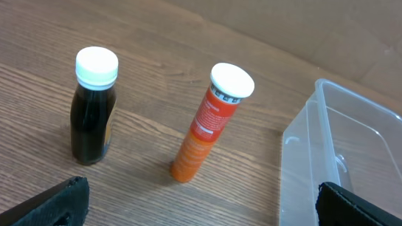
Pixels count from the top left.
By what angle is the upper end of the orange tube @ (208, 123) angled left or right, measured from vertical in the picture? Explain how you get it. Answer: Ends: upper (238, 67); lower (177, 180)
Result: 28° right.
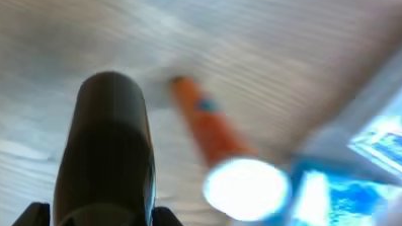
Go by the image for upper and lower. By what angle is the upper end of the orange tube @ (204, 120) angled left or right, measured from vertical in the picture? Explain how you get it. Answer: Ends: upper (177, 76); lower (233, 166)
Result: 32° left.
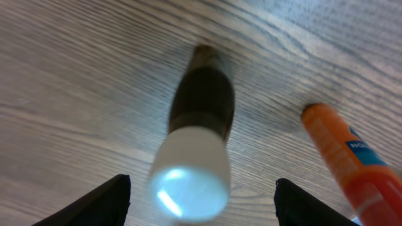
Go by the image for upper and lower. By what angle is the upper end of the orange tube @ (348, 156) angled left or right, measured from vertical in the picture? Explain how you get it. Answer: Ends: upper (311, 105); lower (399, 225)
Result: 36° left.
